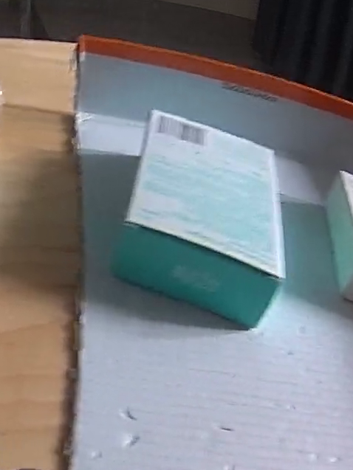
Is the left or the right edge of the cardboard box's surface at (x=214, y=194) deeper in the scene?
Right
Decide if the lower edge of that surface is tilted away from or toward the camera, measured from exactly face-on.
Toward
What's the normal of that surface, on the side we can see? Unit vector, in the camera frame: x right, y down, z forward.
(0.27, -0.74, -0.62)
